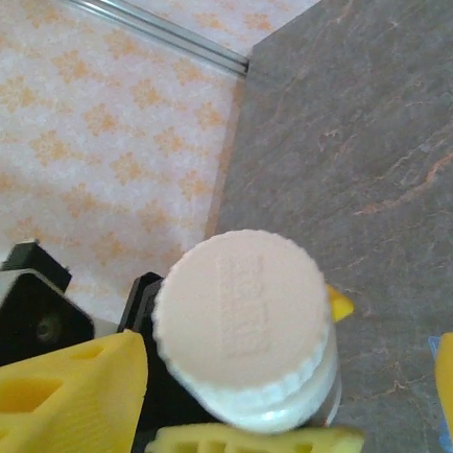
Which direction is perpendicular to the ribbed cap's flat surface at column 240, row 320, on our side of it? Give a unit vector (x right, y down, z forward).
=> (-0.22, -0.51, -0.83)
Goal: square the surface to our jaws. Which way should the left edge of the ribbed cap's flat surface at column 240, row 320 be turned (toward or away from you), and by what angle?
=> turn it toward me by 5 deg
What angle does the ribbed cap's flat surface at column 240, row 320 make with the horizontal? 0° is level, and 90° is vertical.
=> 50 deg
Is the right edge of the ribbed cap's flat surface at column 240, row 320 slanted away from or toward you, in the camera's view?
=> toward me
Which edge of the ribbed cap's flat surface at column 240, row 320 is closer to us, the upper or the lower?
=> the lower edge
